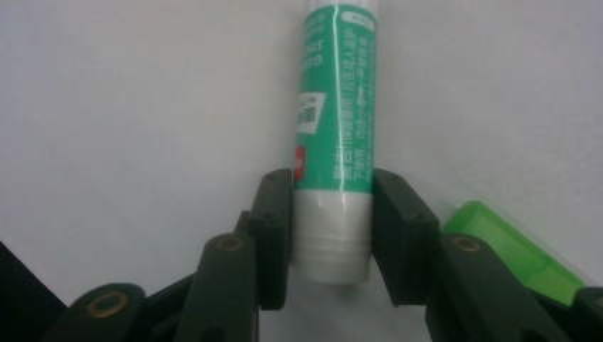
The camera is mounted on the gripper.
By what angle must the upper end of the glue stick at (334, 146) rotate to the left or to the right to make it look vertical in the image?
Turn it left by 3°
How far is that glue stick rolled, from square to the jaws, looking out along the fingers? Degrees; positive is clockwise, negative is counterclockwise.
4
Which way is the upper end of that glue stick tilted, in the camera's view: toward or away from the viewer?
Away
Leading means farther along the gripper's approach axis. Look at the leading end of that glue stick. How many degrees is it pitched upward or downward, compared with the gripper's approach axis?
Up by 66°
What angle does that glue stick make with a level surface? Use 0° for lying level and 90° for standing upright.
0°
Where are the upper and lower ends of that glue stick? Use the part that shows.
(341, 0) and (326, 283)
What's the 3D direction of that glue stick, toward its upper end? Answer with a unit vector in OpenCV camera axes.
(0.06, -0.99, 0.11)
